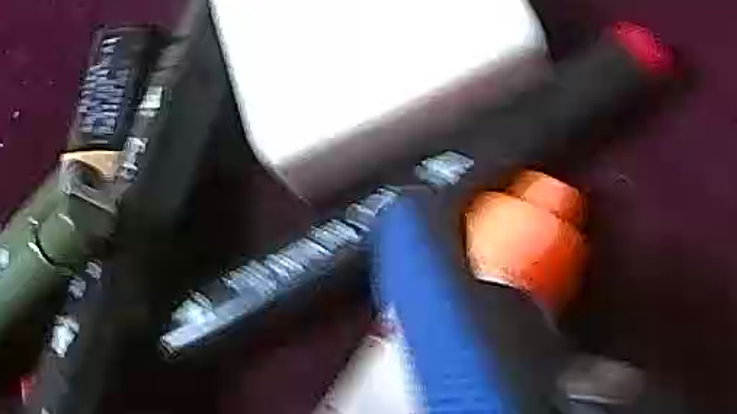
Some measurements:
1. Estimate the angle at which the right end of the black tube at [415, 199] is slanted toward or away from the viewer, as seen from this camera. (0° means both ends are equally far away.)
toward by 2°
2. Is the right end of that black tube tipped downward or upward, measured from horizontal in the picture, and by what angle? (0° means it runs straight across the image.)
up by 31°
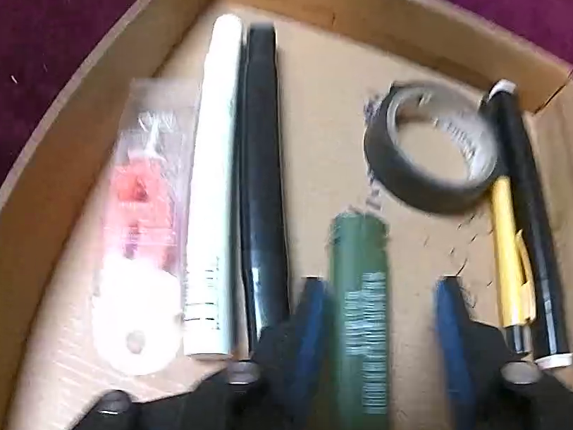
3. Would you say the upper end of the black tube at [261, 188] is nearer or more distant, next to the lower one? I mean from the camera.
more distant
